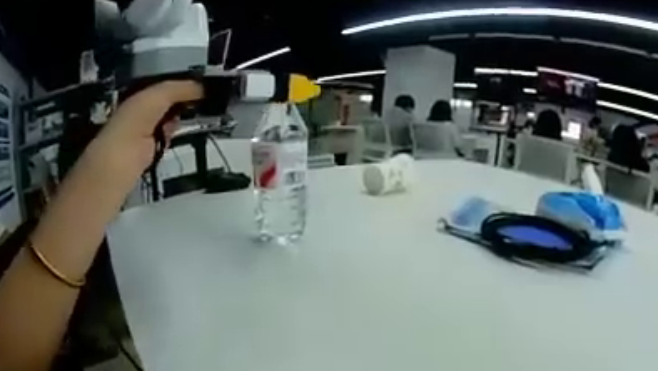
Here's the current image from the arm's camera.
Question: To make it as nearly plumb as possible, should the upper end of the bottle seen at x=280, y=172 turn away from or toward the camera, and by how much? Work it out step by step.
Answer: Ends: upper x=281, y=102; lower x=282, y=243
Axis, lower to upper (right, down, forward): [0.01, -0.99, -0.17]
Up: [-0.01, -0.98, -0.19]
Result: Turn it toward the camera by 1 deg

